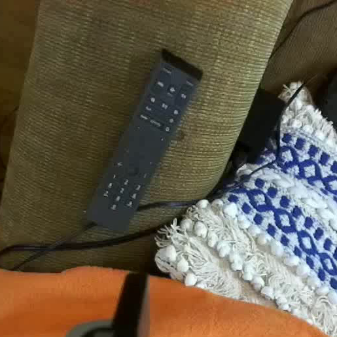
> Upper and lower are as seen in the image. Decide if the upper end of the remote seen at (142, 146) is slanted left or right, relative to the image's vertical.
right
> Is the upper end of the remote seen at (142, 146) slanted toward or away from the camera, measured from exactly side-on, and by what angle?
8 deg toward the camera
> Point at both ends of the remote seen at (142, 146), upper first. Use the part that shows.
(185, 61) and (101, 226)
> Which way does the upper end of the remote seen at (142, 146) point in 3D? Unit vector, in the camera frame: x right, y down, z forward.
[0.47, -0.87, -0.14]
